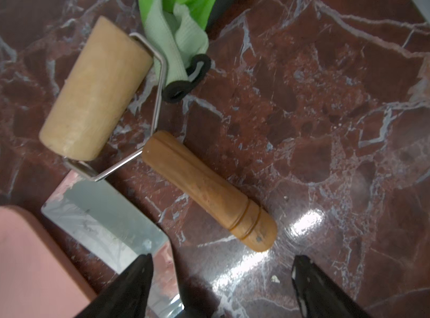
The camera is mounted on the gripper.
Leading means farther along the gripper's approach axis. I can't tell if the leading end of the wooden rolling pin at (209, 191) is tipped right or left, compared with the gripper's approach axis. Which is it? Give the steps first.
Ends: left (148, 140); right (273, 243)
Axis, right to left (right, down, forward): [-0.79, -0.61, 0.06]
Fingers: [0.04, -0.44, 0.90]
Result: Left.
